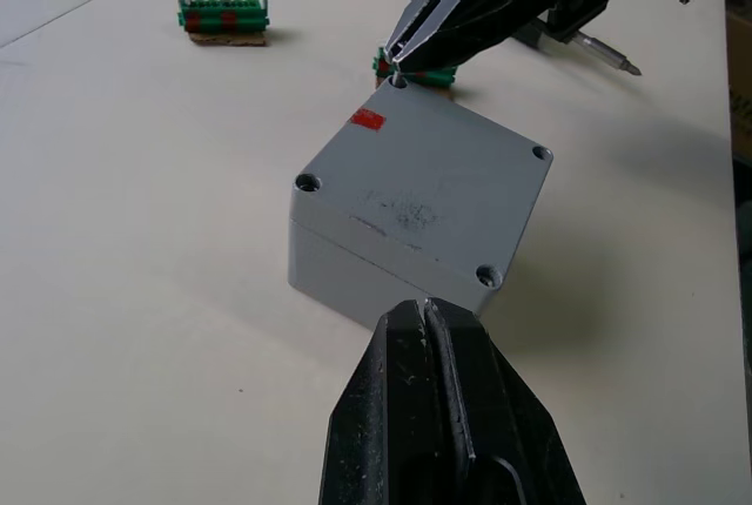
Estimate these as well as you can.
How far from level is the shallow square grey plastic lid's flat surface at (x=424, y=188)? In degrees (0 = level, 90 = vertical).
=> 1°
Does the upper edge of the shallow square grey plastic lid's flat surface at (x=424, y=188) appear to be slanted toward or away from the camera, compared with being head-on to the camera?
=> Away
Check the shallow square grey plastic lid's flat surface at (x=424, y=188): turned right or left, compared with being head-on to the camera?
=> Right
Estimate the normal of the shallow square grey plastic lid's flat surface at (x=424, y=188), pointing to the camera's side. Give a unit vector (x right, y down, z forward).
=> [0.17, -0.56, -0.81]
